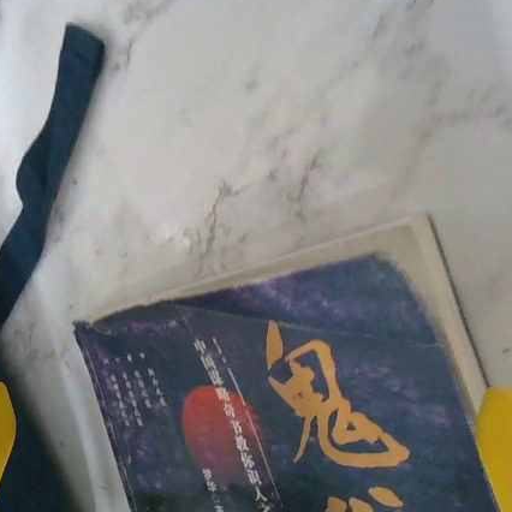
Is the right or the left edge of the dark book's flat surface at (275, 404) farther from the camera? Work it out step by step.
Normal (right, down, forward): (-0.53, 0.19, -0.83)
Result: the left edge

